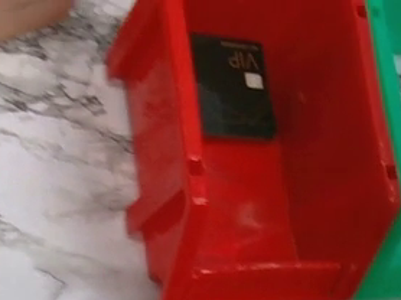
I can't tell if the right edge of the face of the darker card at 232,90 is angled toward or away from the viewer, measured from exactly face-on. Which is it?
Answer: Away.
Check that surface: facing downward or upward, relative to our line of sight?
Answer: Up.
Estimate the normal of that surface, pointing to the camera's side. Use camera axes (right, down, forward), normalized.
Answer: x=0.46, y=-0.36, z=-0.81
